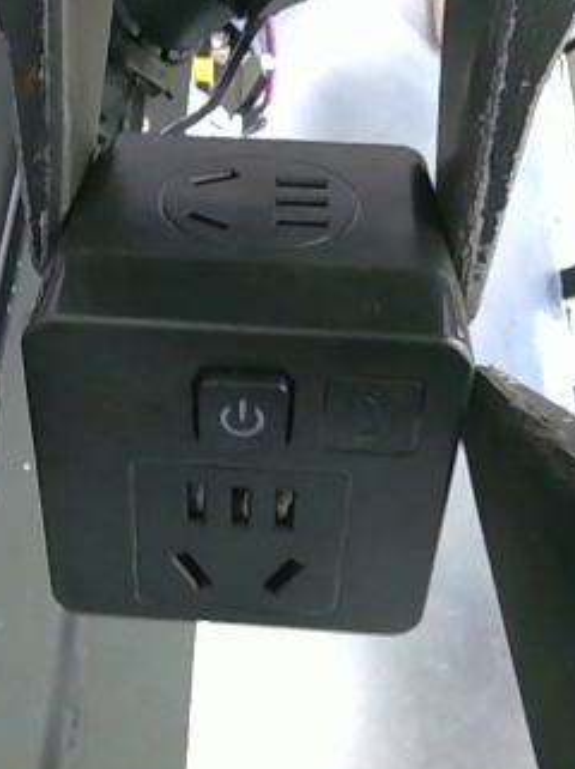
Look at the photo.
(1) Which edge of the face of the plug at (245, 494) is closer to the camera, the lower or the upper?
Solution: the upper edge
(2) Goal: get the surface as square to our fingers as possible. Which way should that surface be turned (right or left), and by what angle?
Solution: turn it right by 3°
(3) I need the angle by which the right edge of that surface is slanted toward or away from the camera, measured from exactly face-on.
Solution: toward the camera by 4°
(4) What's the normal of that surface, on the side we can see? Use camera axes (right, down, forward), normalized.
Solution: (-0.02, 0.58, -0.81)
